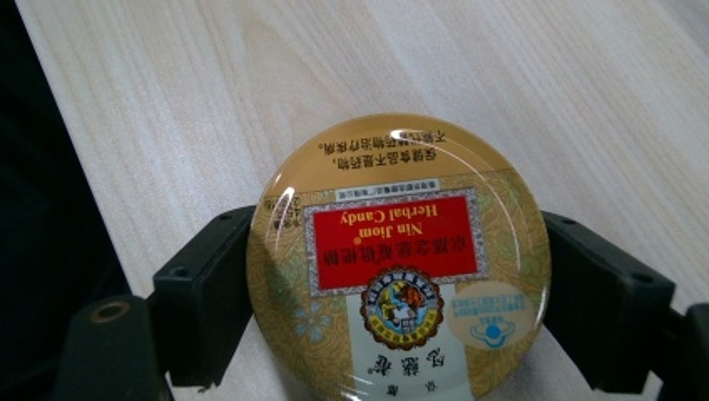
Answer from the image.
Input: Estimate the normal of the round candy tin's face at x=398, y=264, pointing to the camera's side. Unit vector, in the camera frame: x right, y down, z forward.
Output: (-0.05, -0.16, -0.99)
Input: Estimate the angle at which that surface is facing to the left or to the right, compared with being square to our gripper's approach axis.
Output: left by 3°
